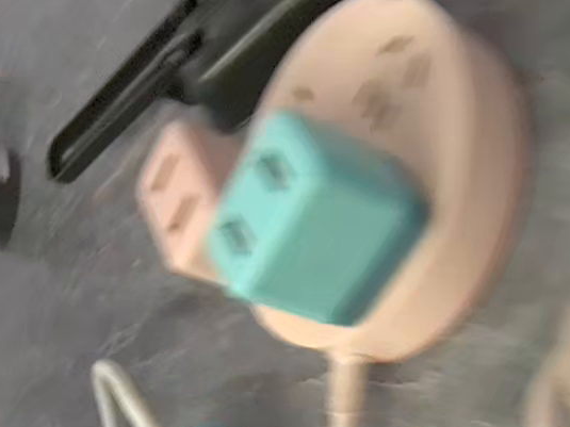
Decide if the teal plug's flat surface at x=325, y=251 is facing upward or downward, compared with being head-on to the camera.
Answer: Downward.
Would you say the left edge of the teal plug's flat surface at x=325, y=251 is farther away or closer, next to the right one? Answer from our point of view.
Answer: Closer.
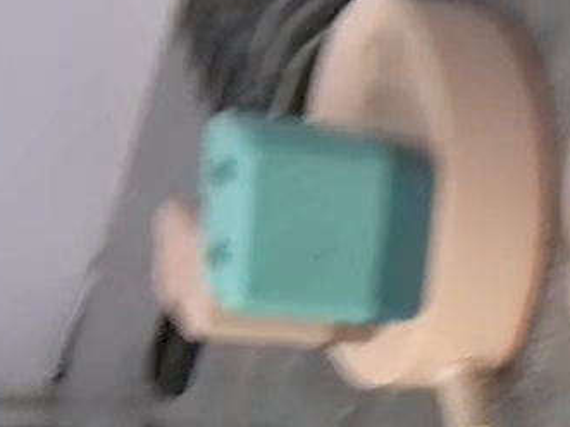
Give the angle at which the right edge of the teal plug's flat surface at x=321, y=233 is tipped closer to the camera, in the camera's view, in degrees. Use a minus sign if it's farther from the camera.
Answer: -20
